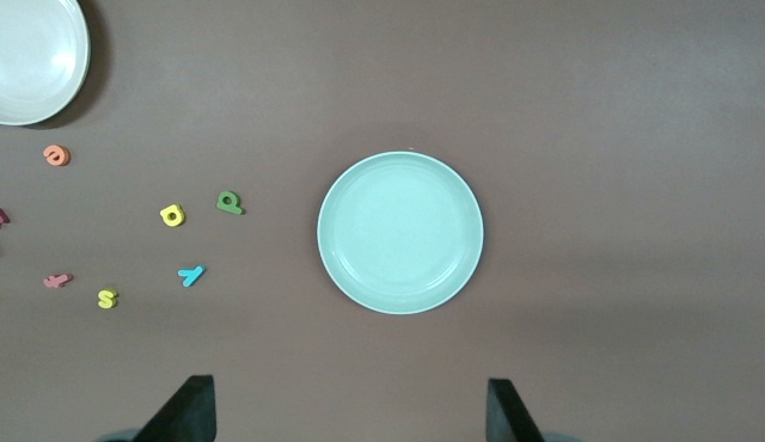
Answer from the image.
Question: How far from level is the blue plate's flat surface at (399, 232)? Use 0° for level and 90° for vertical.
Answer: 0 degrees

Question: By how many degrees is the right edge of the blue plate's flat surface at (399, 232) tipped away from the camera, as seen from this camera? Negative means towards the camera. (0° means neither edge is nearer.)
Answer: -1

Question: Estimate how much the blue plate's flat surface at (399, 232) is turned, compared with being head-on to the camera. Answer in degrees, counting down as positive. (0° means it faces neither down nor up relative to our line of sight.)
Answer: 10

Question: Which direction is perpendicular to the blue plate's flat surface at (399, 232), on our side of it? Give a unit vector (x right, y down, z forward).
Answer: (-0.06, 0.15, -0.99)

